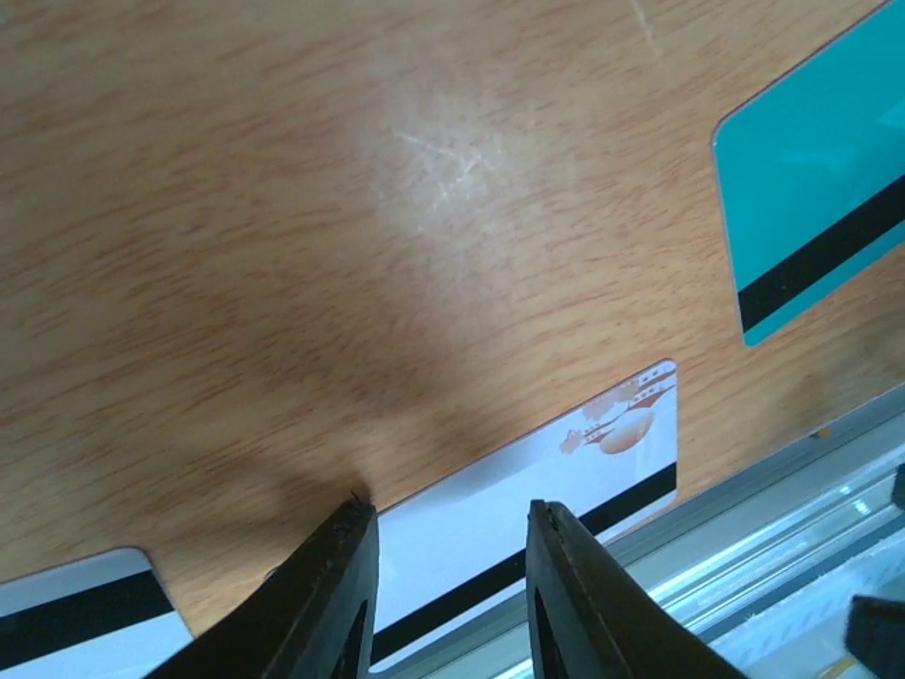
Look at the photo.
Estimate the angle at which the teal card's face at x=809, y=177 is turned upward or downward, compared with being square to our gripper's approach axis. downward by 11°
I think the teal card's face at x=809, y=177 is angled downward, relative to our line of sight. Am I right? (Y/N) Y
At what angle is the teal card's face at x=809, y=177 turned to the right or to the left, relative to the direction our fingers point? to the right by 23°
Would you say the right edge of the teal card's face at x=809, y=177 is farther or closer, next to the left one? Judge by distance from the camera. farther
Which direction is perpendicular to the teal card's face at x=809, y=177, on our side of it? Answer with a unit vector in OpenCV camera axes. (0.37, 0.56, -0.74)
